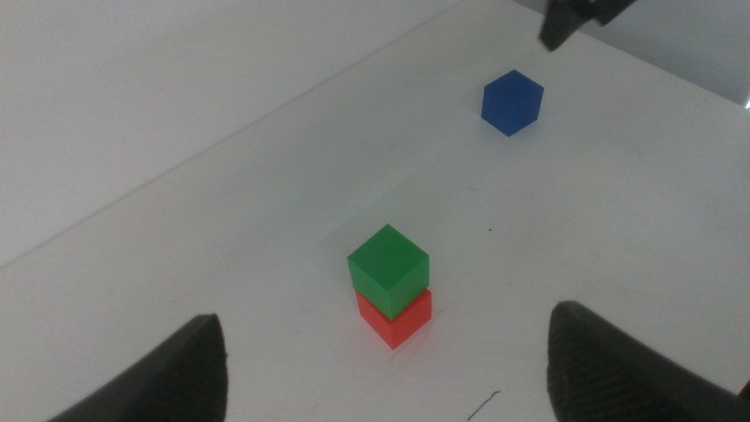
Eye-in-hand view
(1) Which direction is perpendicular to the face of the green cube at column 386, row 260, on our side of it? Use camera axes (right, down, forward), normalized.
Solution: [-0.03, -0.57, -0.82]
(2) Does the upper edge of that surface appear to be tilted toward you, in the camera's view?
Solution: Nope
